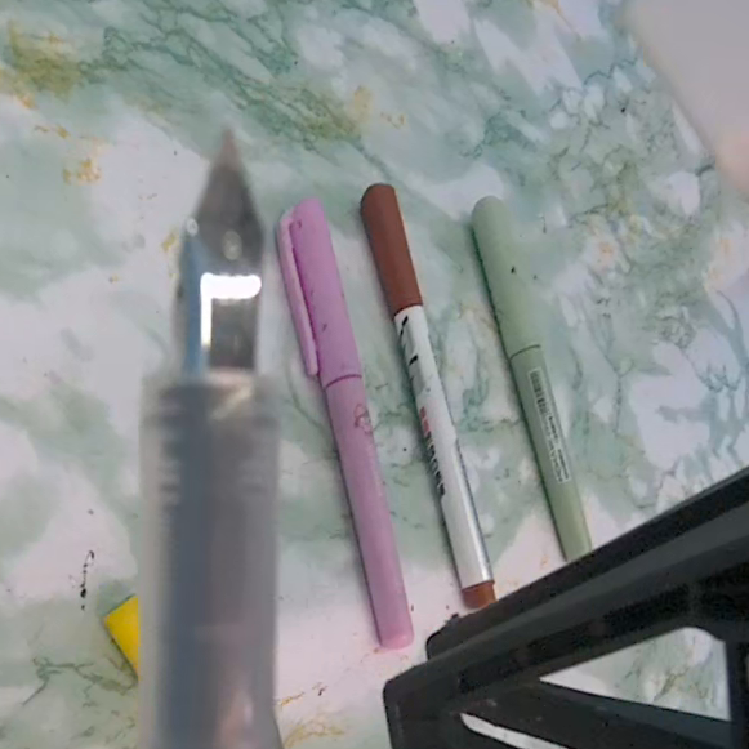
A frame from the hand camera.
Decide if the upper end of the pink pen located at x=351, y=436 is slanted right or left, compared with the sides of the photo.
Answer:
Left.
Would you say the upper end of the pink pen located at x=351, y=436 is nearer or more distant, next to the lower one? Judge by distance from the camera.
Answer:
More distant.
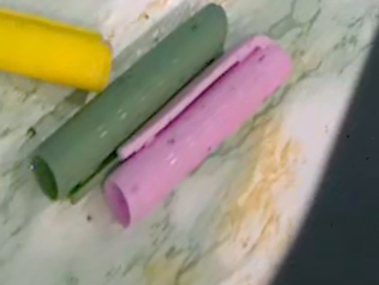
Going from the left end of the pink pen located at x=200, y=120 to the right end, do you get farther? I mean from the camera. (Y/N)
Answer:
Y
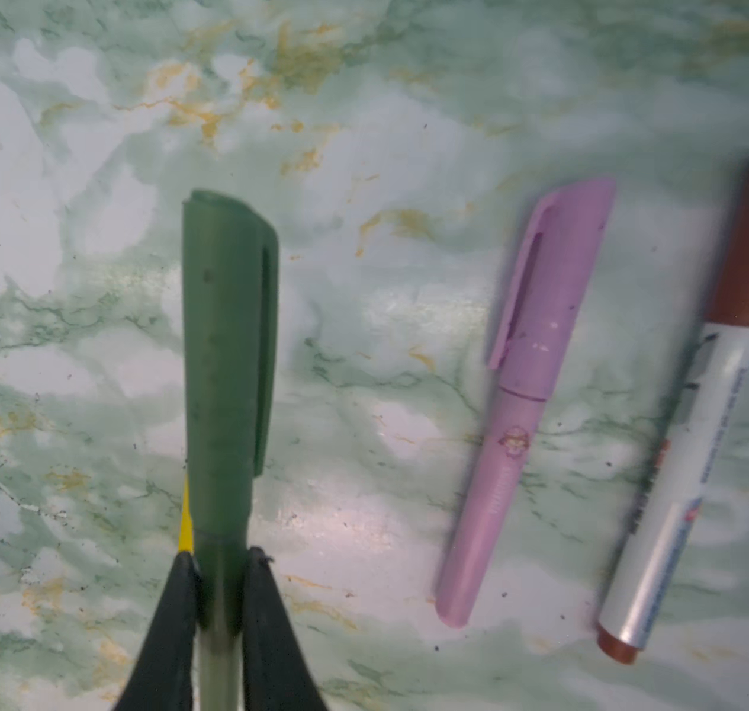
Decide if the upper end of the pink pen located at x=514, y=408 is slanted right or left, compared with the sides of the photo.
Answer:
Right.
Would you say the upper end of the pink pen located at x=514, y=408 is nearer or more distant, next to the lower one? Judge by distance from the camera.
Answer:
Nearer.
